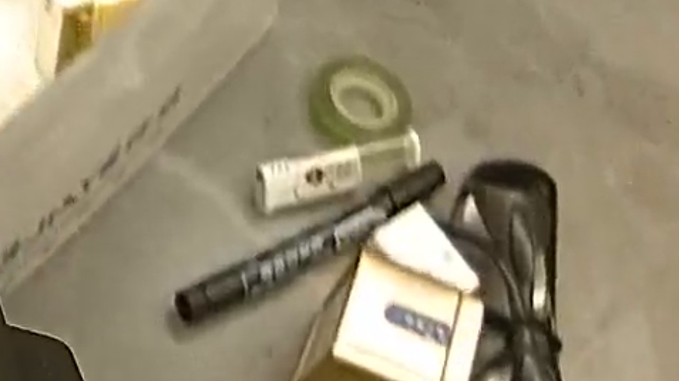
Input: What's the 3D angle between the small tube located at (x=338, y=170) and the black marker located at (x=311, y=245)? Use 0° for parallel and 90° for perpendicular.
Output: 10 deg
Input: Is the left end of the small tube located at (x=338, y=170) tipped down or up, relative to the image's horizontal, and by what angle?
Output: 15 deg down
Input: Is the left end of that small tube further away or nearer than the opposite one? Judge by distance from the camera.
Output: nearer
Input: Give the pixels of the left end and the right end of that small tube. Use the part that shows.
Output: (x=252, y=193) and (x=423, y=146)
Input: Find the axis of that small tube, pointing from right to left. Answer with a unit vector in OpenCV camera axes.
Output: x=-0.82, y=0.20, z=-0.54
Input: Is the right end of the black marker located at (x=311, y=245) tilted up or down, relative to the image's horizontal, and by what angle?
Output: 29 deg up
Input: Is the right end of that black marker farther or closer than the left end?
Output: farther
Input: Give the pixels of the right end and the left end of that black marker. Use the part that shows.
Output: (x=443, y=168) and (x=175, y=315)
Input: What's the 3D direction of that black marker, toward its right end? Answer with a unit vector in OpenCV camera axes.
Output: x=0.75, y=-0.37, z=0.55
